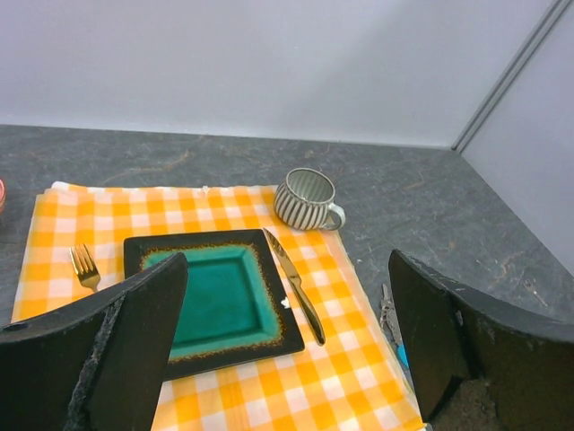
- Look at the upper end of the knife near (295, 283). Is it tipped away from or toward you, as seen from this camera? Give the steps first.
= Ends: upper (267, 226); lower (325, 343)
Axis, lower to upper (right, down, forward): [-0.39, -0.72, 0.58]
Result: Away.
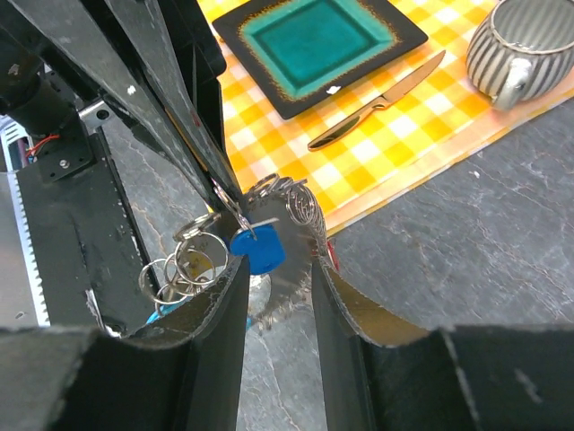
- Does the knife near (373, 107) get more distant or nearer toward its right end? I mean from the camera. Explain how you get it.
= Ends: right (447, 56); left (309, 151)
Axis, left to right (right, down, forward): [0.81, -0.58, 0.12]
Result: More distant.
